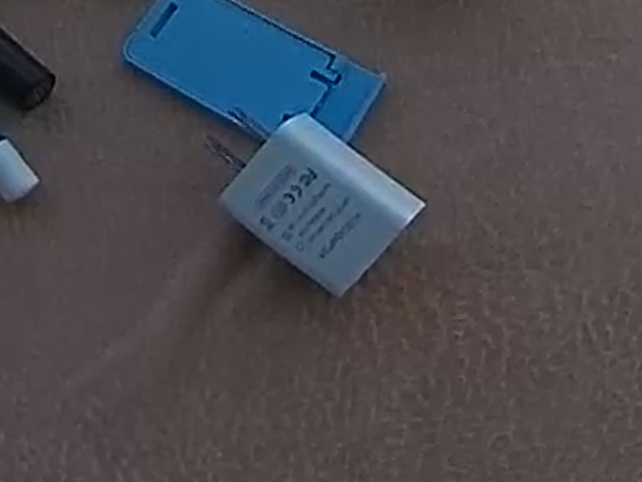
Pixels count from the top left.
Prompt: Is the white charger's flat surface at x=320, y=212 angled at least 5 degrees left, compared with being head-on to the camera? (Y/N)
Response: Y

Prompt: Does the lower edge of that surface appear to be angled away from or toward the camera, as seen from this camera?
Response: Away from the camera

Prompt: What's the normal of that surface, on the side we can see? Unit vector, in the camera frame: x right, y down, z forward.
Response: (-0.27, 0.26, -0.93)

